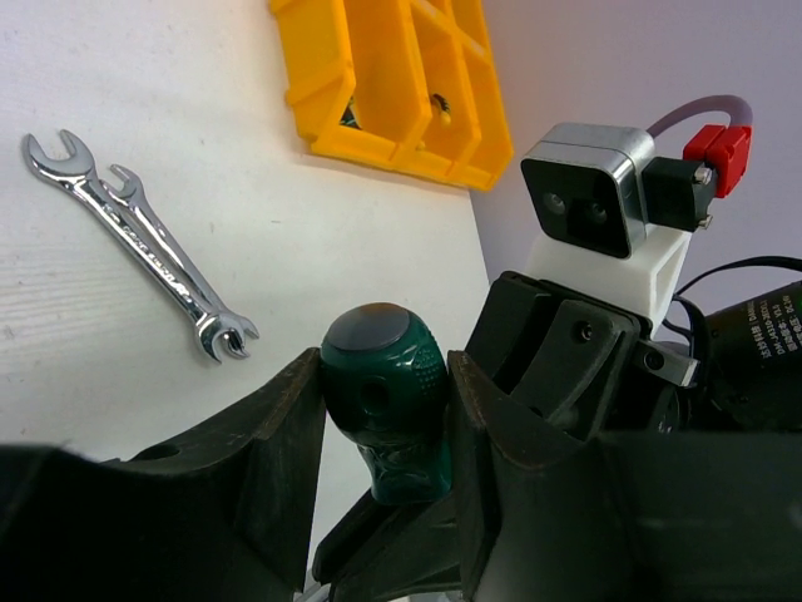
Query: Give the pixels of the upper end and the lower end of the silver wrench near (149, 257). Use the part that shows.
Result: (34, 131) and (242, 359)
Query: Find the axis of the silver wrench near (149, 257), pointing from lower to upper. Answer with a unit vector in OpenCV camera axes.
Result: x=-0.50, y=-0.75, z=-0.43
